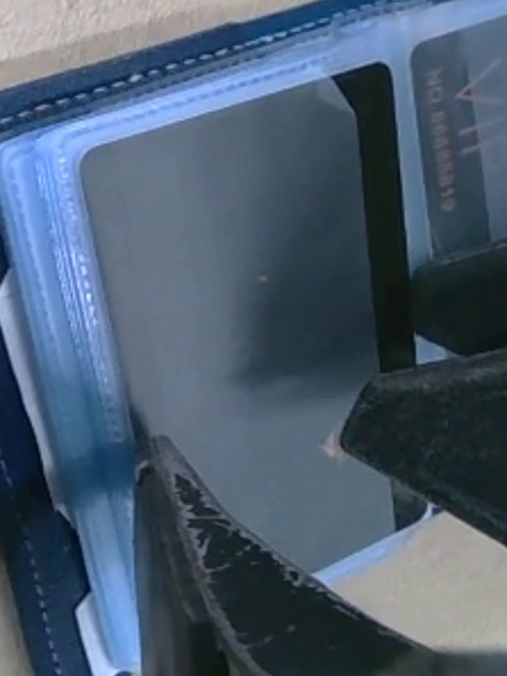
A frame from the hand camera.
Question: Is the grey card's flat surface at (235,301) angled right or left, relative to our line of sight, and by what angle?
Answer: 32° right

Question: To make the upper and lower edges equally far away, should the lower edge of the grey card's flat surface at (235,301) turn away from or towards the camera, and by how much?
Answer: turn it 16° towards the camera

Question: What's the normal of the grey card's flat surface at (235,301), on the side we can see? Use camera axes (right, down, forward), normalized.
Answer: (0.54, 0.27, -0.80)

